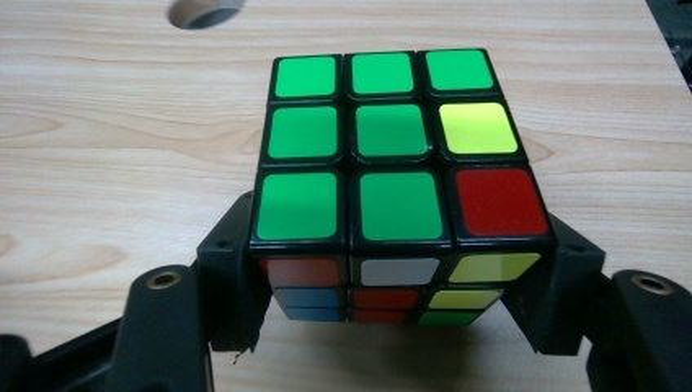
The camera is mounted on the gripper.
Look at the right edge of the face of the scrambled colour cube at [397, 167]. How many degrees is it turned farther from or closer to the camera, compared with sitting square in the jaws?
4° closer
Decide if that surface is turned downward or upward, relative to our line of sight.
up
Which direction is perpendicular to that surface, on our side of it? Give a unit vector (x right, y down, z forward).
[-0.06, -0.49, -0.87]
